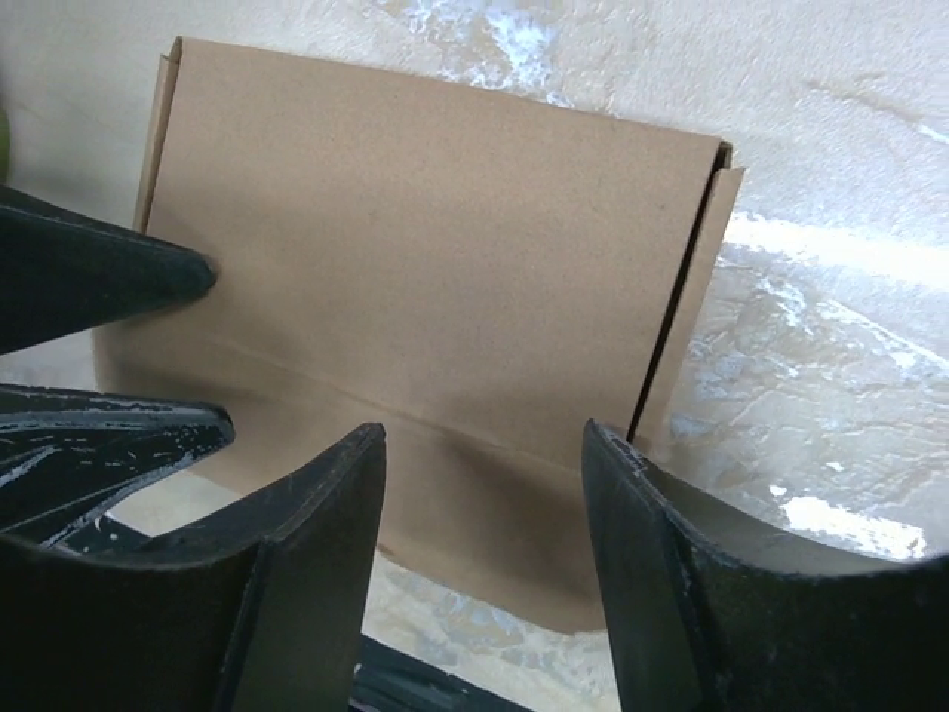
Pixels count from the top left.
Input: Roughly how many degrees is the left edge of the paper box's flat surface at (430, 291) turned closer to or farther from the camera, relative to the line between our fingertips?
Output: farther by 19°
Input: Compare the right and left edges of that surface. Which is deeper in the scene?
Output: left
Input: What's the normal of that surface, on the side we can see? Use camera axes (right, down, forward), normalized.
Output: x=-0.34, y=0.07, z=-0.94
